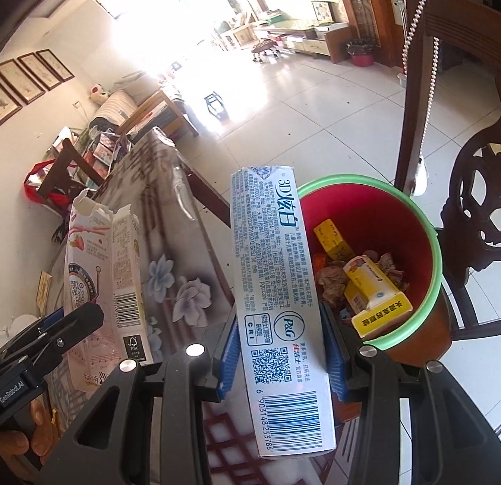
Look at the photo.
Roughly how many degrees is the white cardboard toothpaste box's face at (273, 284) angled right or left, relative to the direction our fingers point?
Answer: Left by 2 degrees.
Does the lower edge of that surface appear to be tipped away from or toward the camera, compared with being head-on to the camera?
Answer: Toward.
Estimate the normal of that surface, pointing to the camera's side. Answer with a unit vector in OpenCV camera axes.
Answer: [-0.15, -0.34, -0.93]
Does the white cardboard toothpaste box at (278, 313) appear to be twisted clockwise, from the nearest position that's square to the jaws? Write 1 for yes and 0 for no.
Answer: 0
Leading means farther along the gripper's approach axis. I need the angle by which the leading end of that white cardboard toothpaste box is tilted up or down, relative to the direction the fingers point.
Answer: Up by 58 degrees.
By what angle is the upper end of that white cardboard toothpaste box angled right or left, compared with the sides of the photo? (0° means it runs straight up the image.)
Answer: Left by 7 degrees.
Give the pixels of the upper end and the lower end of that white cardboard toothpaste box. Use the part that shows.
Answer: (261, 166) and (298, 457)
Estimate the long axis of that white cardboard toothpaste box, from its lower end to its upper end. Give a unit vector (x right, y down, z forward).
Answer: [-0.08, -0.93, 0.35]
